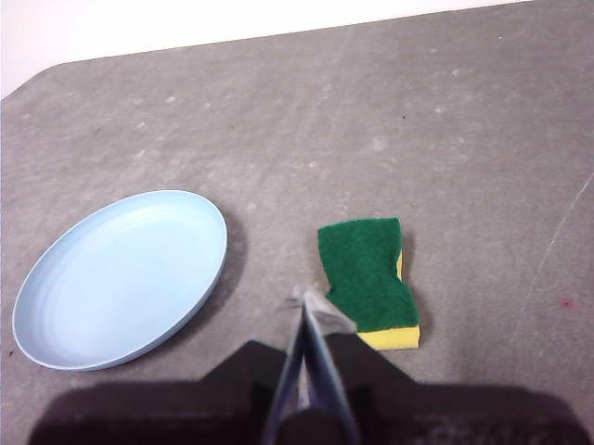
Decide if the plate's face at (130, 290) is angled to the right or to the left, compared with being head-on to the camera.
Left
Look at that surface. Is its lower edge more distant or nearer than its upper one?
Nearer
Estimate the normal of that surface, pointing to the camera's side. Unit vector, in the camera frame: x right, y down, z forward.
[-0.22, -0.67, -0.71]
